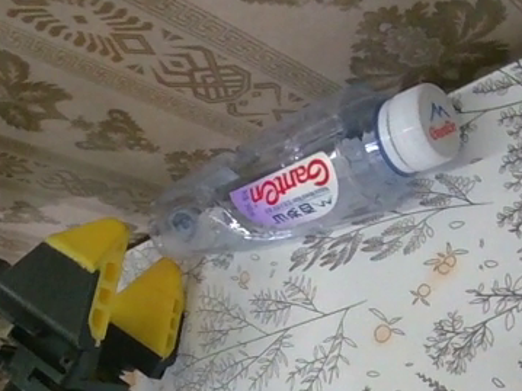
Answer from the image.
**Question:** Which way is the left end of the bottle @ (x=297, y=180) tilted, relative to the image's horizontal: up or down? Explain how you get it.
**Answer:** Ends: left (x=152, y=237); right (x=458, y=118)
Result: Down.

